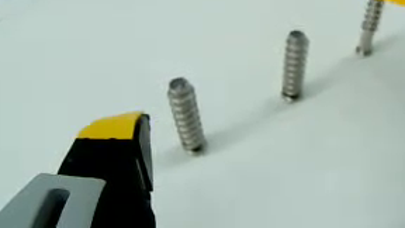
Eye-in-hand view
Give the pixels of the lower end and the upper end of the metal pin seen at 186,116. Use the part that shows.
197,154 and 177,78
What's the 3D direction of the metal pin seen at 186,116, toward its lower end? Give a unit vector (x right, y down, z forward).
(0.11, 0.66, 0.74)
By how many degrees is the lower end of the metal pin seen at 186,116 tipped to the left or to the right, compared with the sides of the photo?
14 deg right
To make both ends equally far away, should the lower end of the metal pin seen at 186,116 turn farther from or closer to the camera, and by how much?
Turn it 49 deg closer to the camera
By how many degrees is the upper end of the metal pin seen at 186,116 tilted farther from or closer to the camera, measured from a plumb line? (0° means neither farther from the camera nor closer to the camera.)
1 deg farther
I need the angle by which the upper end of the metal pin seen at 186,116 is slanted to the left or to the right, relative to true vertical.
0 deg
